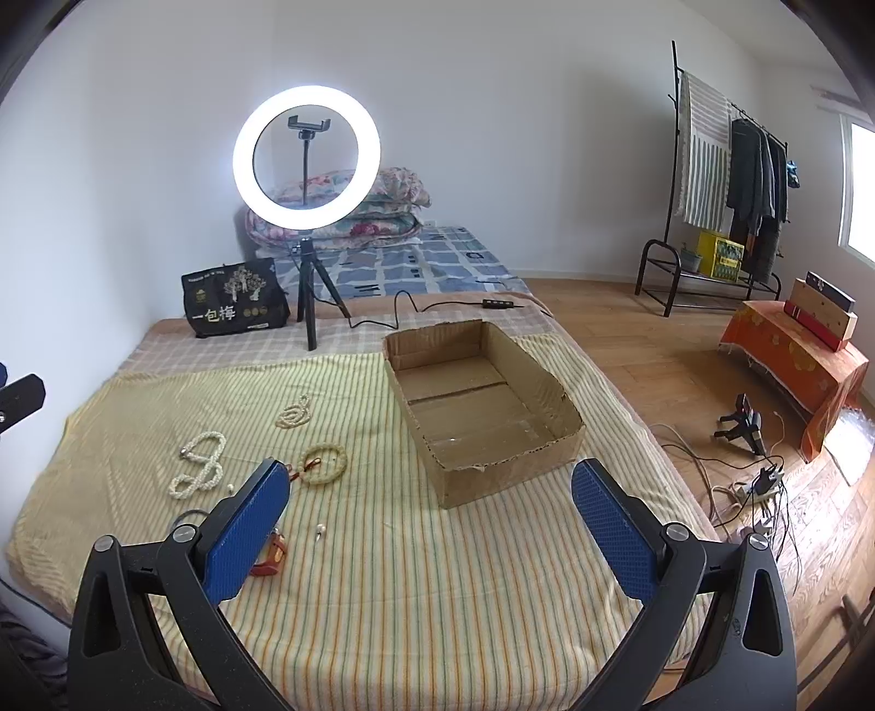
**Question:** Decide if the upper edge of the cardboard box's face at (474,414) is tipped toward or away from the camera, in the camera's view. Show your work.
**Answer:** Normal (right, down, forward): [0.00, -0.85, -0.52]
Result: away

